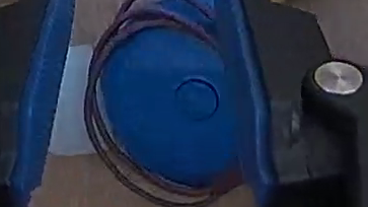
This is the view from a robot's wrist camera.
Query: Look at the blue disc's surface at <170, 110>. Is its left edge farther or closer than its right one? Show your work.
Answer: Normal (right, down, forward): x=-0.37, y=0.34, z=-0.86
Result: farther
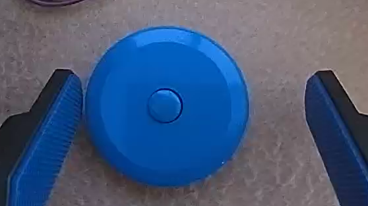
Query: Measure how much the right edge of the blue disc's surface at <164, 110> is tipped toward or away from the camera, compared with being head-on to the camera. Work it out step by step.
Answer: Normal (right, down, forward): x=-0.03, y=0.00, z=-1.00
Result: 5 degrees toward the camera
